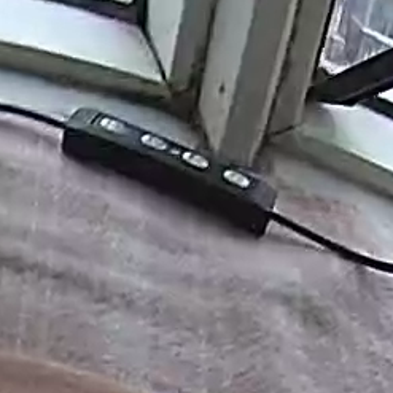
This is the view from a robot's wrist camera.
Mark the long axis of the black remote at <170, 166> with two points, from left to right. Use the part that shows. <65, 124> and <272, 215>
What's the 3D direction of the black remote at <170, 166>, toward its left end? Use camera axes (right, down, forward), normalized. (-0.93, -0.37, 0.06)
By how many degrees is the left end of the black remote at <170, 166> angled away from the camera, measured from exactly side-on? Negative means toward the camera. 5
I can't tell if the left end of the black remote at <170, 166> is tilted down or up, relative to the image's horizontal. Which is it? up
